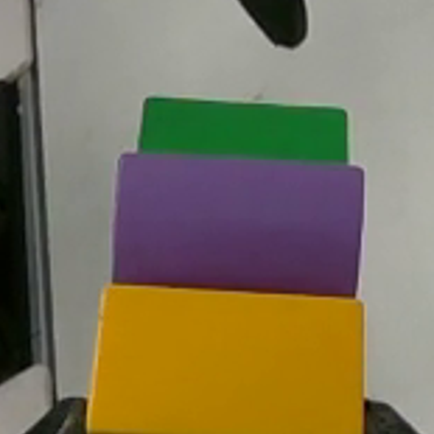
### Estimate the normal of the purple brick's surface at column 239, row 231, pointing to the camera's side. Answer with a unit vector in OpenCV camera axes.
x=0.00, y=-0.05, z=-1.00

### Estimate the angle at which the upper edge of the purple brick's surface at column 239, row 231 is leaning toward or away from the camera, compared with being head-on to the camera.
Away from the camera by 2 deg

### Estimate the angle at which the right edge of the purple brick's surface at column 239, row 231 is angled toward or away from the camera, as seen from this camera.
Away from the camera by 1 deg

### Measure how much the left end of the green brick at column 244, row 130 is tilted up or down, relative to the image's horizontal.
Up by 4 deg

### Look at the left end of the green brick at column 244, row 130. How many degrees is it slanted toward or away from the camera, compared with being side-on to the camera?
Away from the camera by 1 deg

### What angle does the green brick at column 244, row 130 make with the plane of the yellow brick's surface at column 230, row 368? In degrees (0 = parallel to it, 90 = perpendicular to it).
0 deg

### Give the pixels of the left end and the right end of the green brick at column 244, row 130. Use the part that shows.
column 139, row 122 and column 350, row 137

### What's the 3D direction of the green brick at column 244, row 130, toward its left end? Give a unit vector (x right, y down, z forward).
x=-1.00, y=-0.07, z=0.03

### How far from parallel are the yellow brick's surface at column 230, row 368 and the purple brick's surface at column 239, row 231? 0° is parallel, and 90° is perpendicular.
25 deg

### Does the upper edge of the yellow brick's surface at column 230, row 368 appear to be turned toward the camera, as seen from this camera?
No

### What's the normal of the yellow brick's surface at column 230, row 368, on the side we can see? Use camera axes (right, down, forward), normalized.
x=0.00, y=-0.46, z=-0.89

